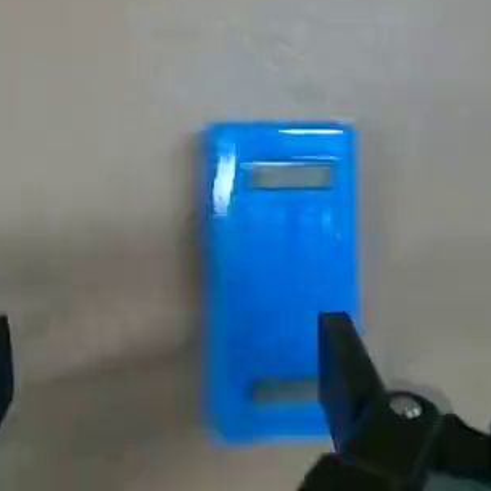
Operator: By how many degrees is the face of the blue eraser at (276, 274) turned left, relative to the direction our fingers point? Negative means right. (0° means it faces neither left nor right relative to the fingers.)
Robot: 1
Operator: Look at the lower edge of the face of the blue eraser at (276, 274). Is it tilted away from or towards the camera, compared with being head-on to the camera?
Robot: away from the camera
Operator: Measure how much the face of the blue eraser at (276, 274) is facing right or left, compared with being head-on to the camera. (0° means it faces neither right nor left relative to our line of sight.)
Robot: right by 6 degrees
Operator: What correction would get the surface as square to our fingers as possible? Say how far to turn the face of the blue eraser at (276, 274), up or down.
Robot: turn it down by 12 degrees
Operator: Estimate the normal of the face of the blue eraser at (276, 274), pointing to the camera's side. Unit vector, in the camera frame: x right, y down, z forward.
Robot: (0.05, 0.12, -0.99)
